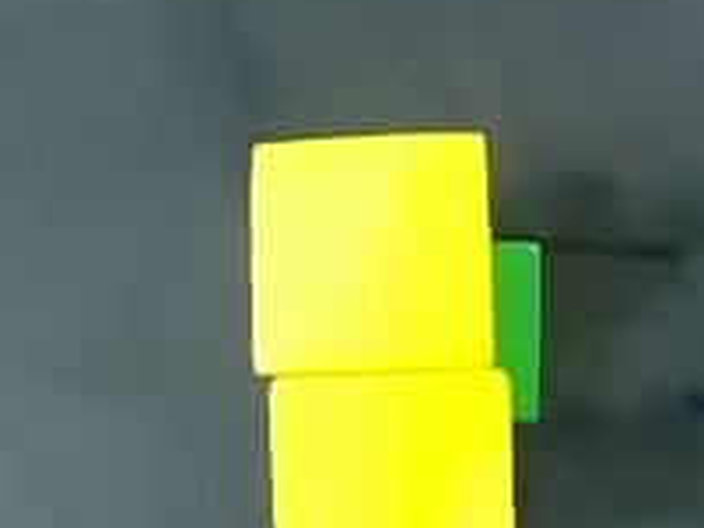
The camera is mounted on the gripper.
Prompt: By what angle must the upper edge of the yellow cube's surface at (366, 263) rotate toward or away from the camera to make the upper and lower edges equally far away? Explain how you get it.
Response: Normal (right, down, forward): x=-0.14, y=-0.16, z=-0.98
Result: Turn it toward the camera by 9 degrees

